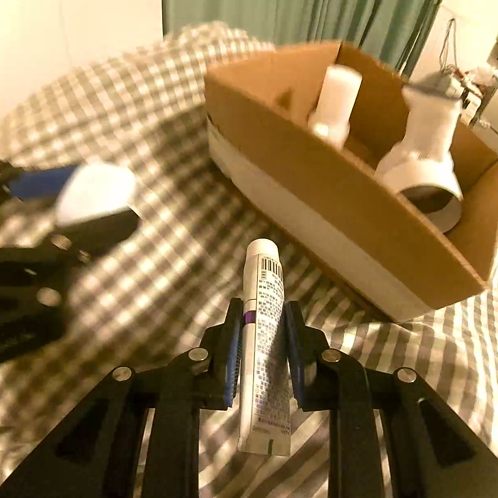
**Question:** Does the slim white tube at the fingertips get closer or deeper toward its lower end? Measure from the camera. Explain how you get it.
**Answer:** Ends: lower (x=264, y=456); upper (x=263, y=238)
Axis, upper to lower (right, down, forward): [-0.04, 0.66, -0.75]
Result: Closer

